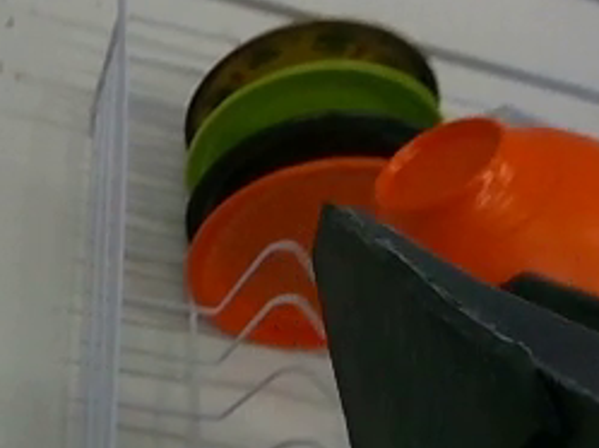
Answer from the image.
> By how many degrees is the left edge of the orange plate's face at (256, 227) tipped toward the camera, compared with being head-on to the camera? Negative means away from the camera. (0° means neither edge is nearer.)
8
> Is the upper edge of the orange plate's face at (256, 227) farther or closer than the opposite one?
Closer
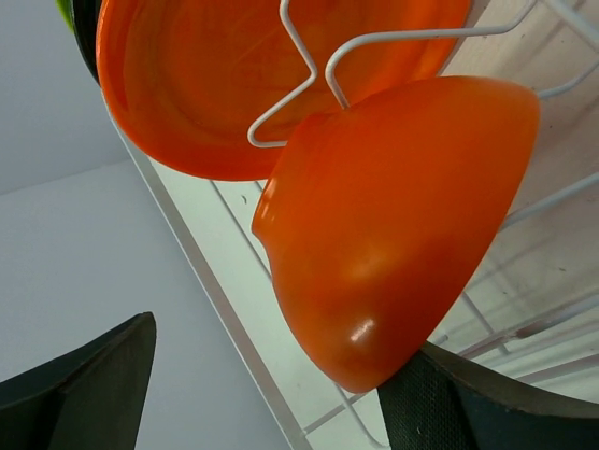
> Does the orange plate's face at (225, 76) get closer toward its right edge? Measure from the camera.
No
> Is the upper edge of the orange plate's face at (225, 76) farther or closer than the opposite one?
Closer
